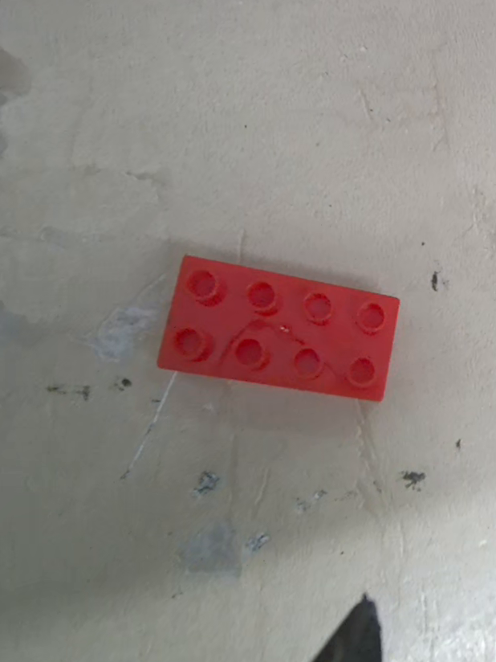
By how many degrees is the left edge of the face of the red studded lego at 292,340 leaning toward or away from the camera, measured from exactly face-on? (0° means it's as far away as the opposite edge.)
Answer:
Away by 7°.
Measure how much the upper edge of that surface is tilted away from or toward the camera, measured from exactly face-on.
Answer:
Away by 5°.
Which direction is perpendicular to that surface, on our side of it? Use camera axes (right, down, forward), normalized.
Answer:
x=-0.18, y=-0.10, z=-0.98
